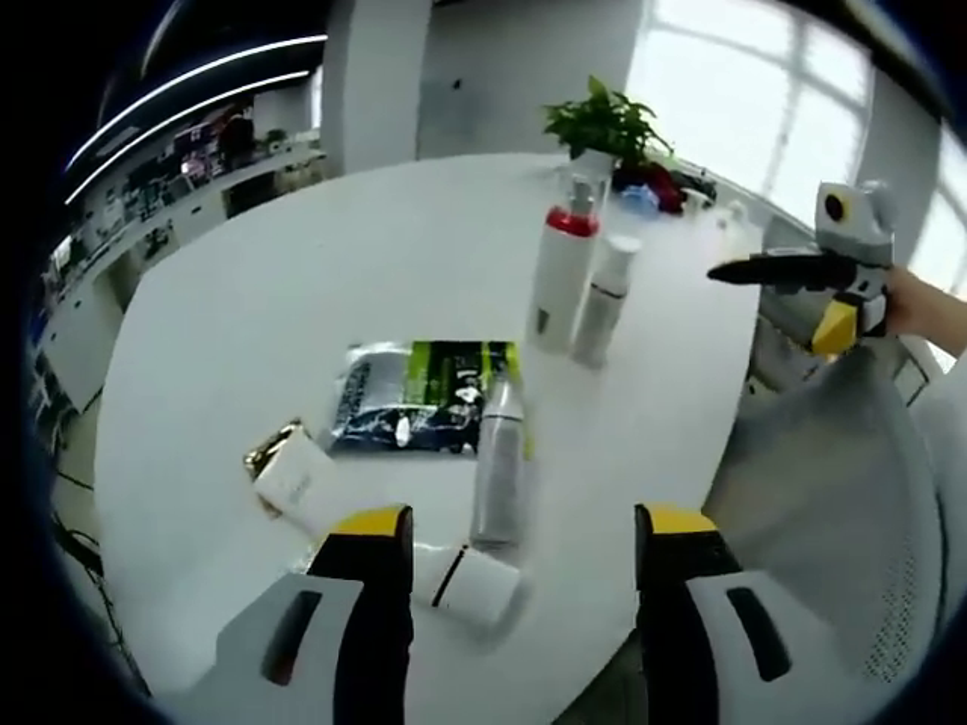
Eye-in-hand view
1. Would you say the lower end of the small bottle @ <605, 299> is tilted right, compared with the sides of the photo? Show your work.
Ends: lower <583, 364>; upper <625, 235>
Result: No
